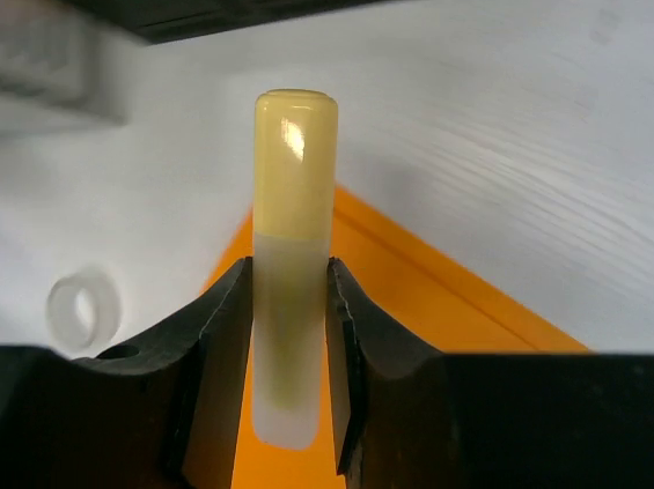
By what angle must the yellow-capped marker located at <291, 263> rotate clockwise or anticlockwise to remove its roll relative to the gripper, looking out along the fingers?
turn it 3 deg anticlockwise
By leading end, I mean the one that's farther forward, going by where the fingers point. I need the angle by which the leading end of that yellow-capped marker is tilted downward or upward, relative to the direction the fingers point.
55 deg upward
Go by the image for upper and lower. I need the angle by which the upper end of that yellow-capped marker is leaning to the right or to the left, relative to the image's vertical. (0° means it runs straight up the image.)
2 deg to the right
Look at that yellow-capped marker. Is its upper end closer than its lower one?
yes
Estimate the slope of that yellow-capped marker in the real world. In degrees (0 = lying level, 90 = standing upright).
13 deg
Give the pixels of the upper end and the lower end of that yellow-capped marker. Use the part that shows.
<298, 90> and <284, 449>
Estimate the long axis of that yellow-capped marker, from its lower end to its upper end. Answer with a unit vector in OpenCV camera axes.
x=0.06, y=-0.94, z=-0.33
